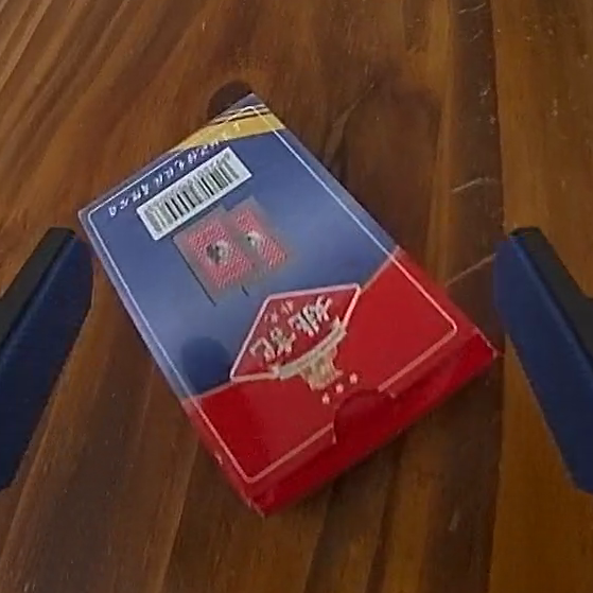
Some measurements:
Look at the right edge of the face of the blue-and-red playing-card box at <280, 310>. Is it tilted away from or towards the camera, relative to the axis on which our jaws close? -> towards
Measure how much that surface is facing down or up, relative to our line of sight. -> 21 deg up
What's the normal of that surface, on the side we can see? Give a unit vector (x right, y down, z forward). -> (-0.20, -0.37, -0.91)
